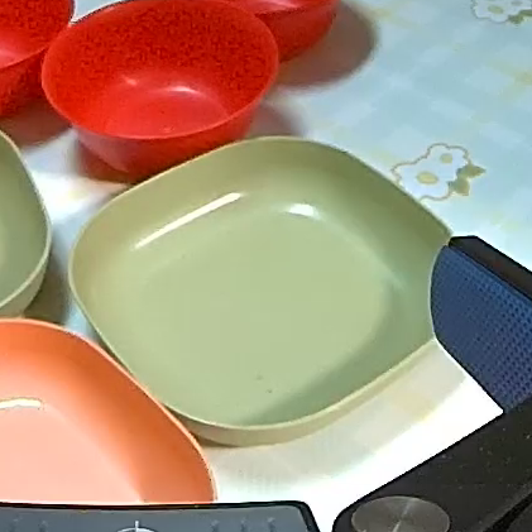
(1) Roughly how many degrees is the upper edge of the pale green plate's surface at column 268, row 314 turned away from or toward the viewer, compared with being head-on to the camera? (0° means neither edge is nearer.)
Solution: Away from the viewer by 37°.
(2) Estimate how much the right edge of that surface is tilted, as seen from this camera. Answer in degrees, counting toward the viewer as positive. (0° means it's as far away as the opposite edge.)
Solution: -1
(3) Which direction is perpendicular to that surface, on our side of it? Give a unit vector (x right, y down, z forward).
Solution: [0.00, -0.65, -0.76]
